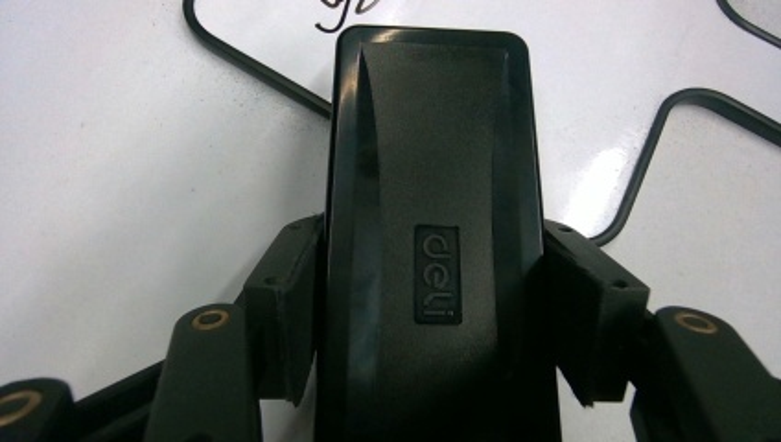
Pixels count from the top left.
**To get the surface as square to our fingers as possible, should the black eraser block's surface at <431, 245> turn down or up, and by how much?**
Turn it down by 31 degrees

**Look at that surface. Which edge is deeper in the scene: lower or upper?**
Upper

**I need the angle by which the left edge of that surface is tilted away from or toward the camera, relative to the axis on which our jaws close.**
Toward by 2 degrees

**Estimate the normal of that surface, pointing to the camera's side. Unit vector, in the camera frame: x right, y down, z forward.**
(0.03, -0.23, -0.97)

